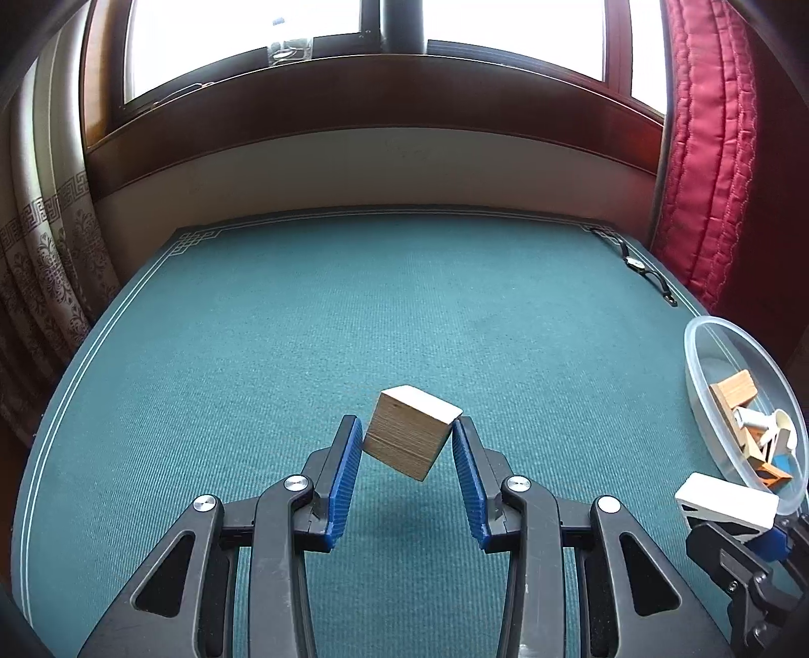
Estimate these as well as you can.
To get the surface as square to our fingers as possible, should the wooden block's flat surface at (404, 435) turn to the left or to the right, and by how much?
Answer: turn it 23 degrees to the right
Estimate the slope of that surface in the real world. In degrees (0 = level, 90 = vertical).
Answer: 49 degrees
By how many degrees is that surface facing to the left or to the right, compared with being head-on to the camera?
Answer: 22 degrees to the left
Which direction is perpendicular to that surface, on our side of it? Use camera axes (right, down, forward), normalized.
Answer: x=-0.36, y=-0.05, z=-0.93
